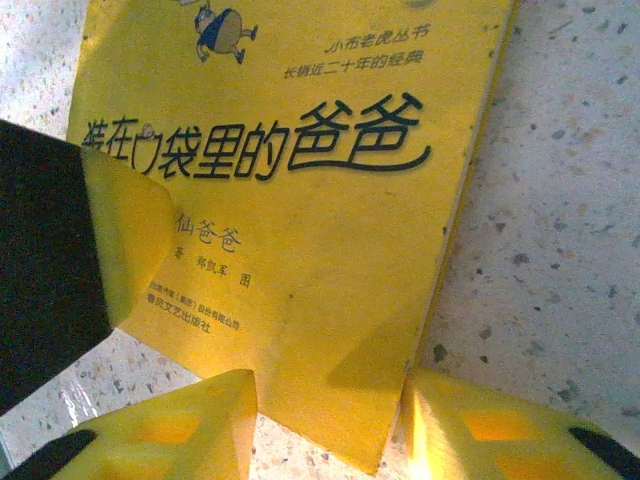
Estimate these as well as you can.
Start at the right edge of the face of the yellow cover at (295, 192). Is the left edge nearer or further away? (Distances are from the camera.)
Further away
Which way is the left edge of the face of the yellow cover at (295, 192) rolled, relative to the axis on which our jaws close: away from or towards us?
Away from us
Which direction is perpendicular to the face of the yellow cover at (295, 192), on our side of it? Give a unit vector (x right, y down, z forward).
x=-0.47, y=-0.02, z=-0.88
